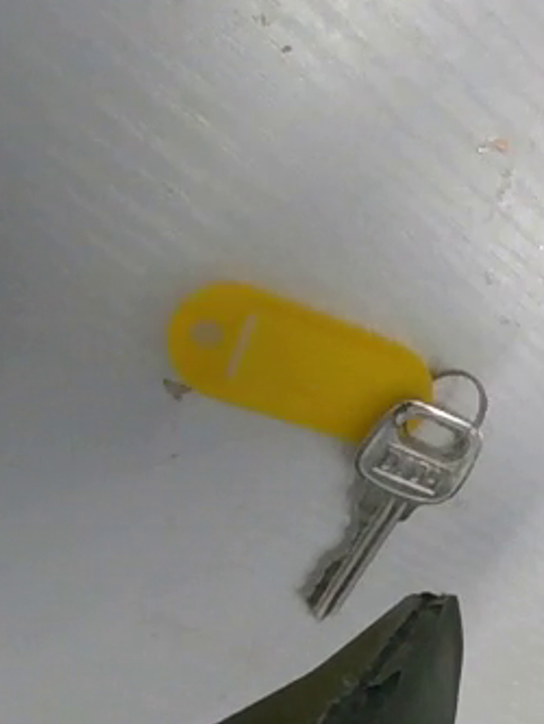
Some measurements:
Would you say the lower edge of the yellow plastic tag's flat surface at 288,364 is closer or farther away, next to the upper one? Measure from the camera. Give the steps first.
Normal (right, down, forward): x=0.05, y=0.32, z=-0.94
Result: farther away

